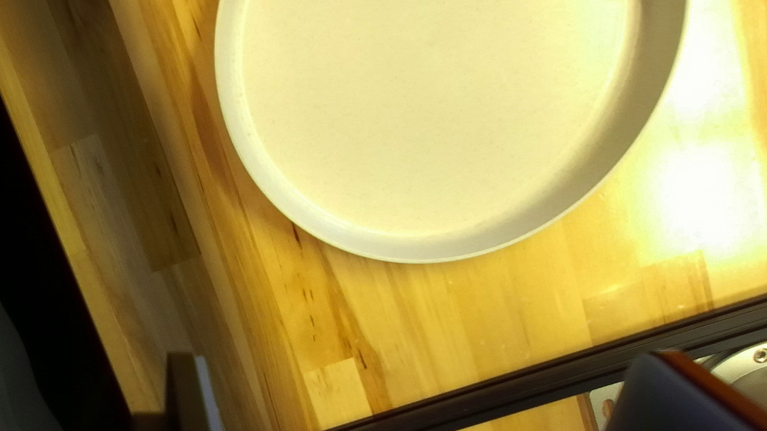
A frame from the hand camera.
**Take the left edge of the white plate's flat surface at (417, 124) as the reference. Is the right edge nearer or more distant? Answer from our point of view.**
More distant

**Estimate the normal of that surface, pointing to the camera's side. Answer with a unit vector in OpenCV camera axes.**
x=0.21, y=0.05, z=-0.98

